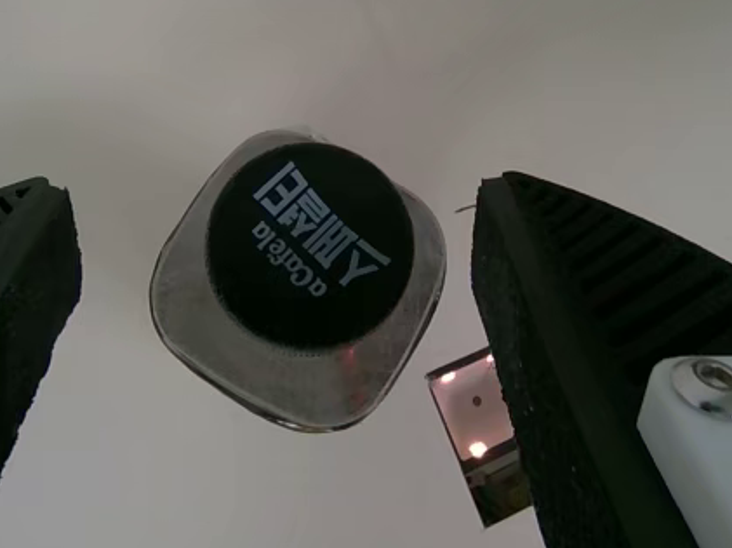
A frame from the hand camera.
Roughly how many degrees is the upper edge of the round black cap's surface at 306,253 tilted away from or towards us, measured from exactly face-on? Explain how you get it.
Normal (right, down, forward): x=0.16, y=-0.10, z=-0.98
Result: 7° away
